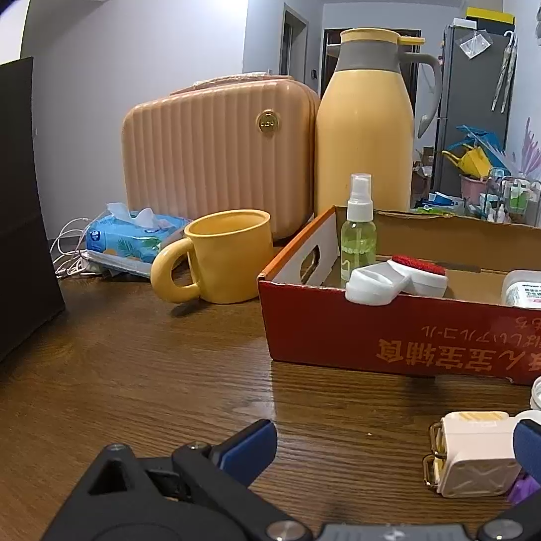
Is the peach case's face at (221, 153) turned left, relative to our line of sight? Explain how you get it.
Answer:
Normal (right, down, forward): (-0.28, 0.39, -0.88)
Result: yes
